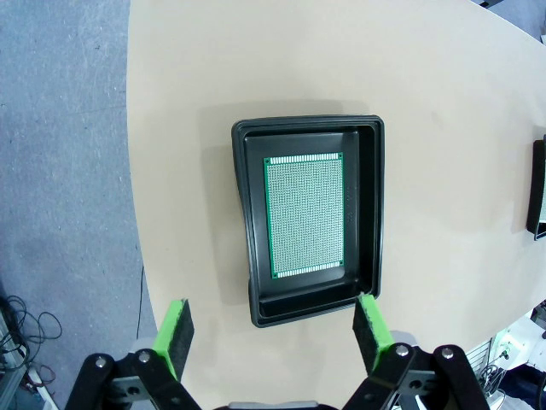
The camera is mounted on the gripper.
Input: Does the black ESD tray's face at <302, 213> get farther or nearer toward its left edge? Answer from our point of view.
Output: nearer
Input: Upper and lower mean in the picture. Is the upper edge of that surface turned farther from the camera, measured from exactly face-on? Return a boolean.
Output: false
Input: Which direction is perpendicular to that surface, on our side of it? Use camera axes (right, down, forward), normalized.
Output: [0.26, 0.22, -0.94]
